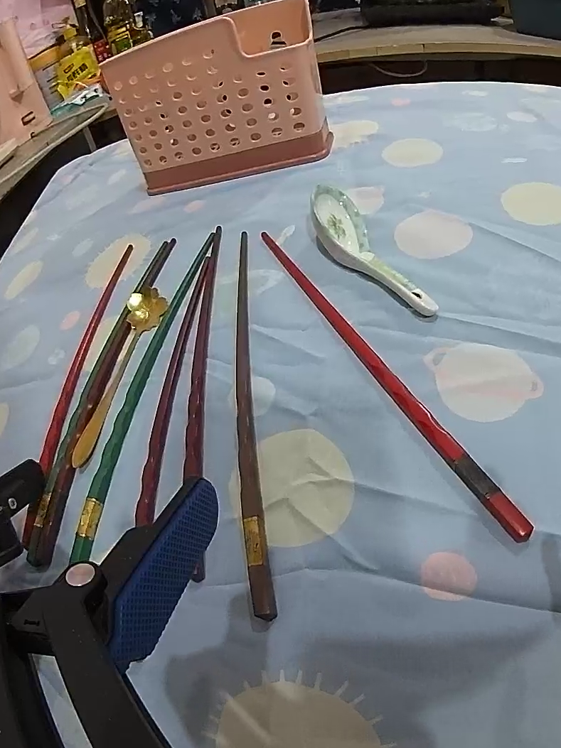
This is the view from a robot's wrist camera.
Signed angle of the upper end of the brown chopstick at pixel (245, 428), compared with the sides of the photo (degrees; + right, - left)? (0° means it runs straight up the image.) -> -3
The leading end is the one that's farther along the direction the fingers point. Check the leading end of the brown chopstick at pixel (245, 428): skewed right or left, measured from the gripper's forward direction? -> left
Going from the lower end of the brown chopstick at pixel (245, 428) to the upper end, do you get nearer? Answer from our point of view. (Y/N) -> N
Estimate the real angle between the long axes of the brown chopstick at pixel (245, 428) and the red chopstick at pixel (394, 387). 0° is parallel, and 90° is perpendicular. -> 21 degrees
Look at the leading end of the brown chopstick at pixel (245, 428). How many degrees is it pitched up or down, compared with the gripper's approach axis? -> 35 degrees up
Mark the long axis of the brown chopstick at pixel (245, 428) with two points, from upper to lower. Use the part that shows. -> (245, 231) and (267, 622)
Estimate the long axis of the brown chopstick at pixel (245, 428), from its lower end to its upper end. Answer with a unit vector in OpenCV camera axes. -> x=-0.07, y=-0.77, z=0.64
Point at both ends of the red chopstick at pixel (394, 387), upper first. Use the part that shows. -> (261, 232) and (529, 539)
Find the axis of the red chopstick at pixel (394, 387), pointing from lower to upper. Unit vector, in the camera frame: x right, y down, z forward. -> x=-0.41, y=-0.63, z=0.66
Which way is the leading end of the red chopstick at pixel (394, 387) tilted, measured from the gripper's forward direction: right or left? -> left
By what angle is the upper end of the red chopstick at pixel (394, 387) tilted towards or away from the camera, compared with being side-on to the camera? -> 39 degrees away
